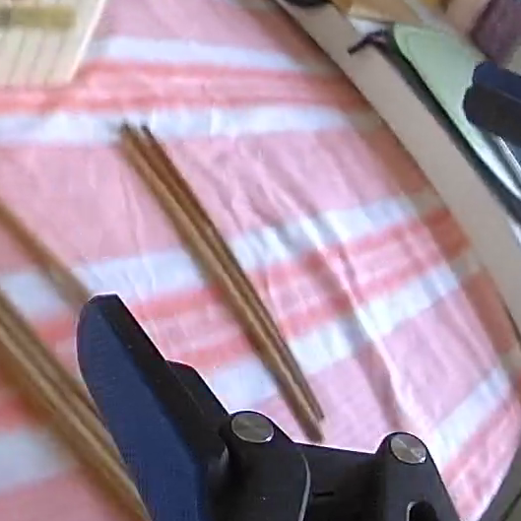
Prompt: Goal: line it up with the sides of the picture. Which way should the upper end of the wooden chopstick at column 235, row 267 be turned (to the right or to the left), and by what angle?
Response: Turn it 32 degrees right.

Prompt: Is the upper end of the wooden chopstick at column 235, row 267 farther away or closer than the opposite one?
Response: Farther away.

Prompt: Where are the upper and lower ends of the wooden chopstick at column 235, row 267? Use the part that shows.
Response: column 132, row 120 and column 323, row 420

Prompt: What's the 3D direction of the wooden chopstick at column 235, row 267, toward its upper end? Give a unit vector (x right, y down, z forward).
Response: x=-0.58, y=-0.80, z=0.17

